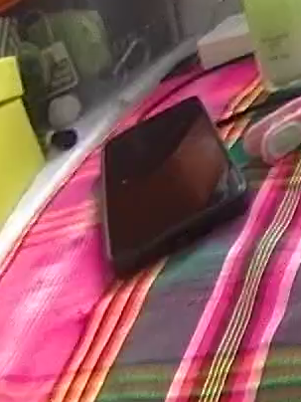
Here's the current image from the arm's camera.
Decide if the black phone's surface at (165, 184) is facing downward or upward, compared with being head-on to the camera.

Up.

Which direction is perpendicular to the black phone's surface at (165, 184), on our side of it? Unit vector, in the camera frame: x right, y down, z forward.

x=-0.43, y=-0.79, z=-0.43

